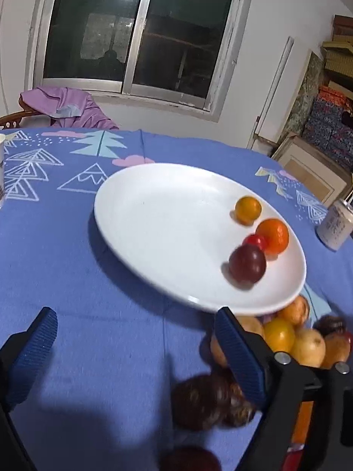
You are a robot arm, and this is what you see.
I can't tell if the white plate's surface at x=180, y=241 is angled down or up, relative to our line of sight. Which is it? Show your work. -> Normal (right, down, forward): (0.29, -0.74, -0.61)
Result: up
